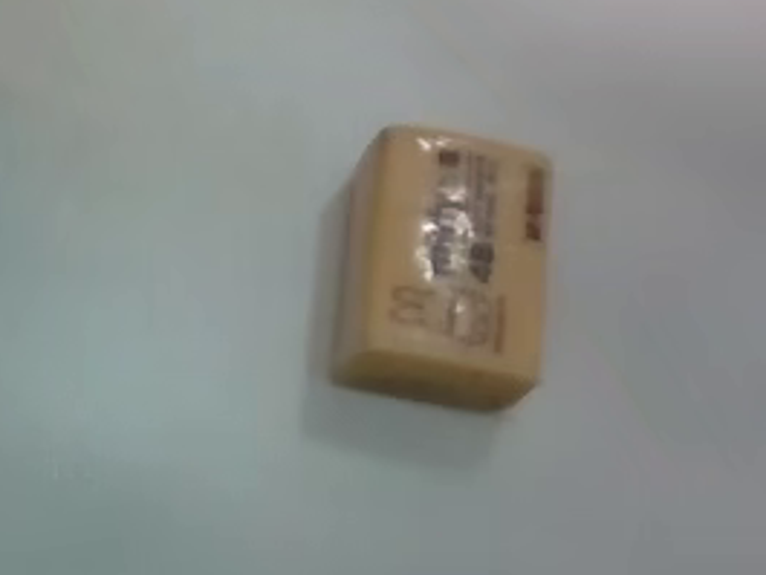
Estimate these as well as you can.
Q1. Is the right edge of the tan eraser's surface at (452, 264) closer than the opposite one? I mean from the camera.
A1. No.

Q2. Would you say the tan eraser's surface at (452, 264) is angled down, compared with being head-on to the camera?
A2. No.

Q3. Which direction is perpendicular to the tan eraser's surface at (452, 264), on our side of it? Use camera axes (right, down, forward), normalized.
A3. [0.29, -0.38, -0.88]

